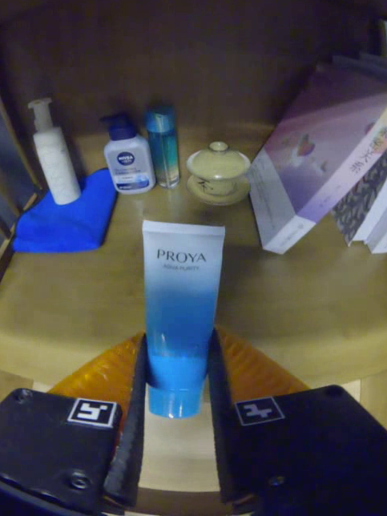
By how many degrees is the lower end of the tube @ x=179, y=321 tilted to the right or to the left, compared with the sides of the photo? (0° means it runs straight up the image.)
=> To the left by 3 degrees
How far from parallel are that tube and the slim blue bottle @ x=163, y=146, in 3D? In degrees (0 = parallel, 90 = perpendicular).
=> 59 degrees
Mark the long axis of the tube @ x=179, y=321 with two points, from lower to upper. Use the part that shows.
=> x=174, y=417 and x=185, y=222
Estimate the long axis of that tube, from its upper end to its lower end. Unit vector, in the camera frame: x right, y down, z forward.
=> [-0.04, 1.00, 0.01]
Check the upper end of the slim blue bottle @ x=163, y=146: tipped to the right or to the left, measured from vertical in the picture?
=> To the left
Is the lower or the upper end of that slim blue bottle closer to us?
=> The upper end
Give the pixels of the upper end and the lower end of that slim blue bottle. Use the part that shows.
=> x=157, y=105 and x=169, y=188
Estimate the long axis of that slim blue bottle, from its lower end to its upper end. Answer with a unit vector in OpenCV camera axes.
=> [-0.03, -0.51, -0.86]
